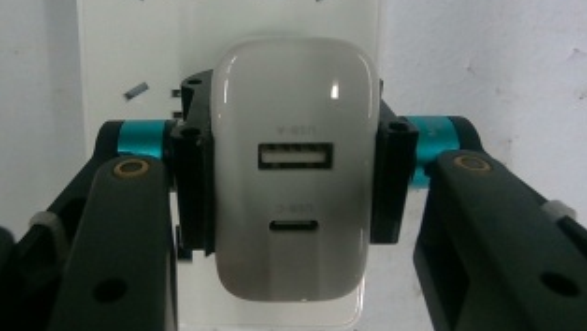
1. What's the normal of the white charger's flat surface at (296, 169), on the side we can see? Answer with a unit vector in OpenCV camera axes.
[0.10, 0.28, -0.95]
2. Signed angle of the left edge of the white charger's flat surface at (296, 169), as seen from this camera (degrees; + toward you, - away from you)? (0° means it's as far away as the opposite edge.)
7
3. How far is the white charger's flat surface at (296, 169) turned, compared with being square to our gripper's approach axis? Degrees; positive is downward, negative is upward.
-7
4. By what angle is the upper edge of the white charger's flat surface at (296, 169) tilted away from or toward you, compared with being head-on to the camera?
toward by 17 degrees
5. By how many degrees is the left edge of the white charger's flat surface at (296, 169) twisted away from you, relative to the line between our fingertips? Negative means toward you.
1
